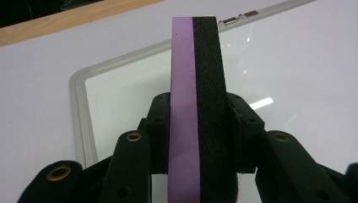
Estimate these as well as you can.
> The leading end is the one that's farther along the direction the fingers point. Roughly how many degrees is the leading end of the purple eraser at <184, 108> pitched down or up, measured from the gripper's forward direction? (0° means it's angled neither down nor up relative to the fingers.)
Up by 48°
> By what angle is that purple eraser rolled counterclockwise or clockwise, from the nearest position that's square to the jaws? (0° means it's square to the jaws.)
Clockwise by 1°
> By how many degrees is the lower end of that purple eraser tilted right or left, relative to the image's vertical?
0°
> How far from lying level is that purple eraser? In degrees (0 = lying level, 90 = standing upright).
8°
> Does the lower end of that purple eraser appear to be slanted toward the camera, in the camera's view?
Yes
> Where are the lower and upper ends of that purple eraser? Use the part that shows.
<184, 202> and <184, 17>
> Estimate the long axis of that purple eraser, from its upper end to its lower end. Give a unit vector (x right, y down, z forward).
(-0.01, 0.92, -0.39)
